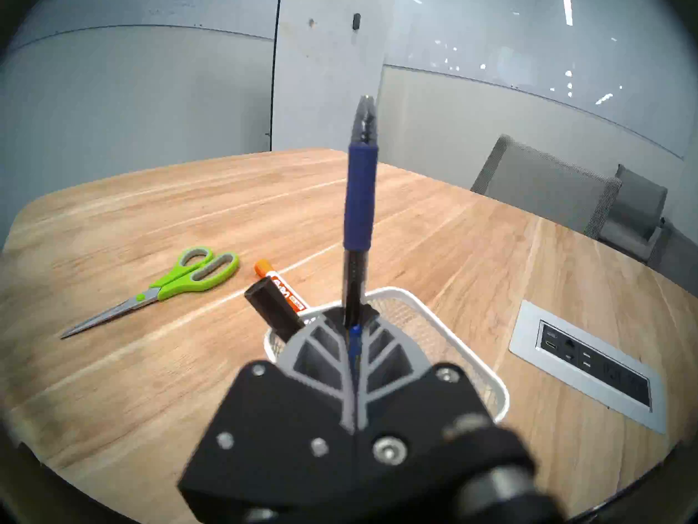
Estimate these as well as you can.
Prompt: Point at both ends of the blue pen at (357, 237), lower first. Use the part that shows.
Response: (348, 376) and (366, 95)

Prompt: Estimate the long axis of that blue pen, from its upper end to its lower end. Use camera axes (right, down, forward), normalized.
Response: [-0.05, 0.92, 0.39]

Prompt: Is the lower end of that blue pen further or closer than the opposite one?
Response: Further.

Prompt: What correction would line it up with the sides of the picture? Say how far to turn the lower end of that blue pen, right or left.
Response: Turn it 4° right.

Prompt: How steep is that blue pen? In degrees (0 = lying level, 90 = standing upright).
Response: 76°.

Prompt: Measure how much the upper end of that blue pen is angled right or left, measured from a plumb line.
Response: 7° left.

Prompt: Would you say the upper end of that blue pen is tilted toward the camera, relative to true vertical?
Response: No.

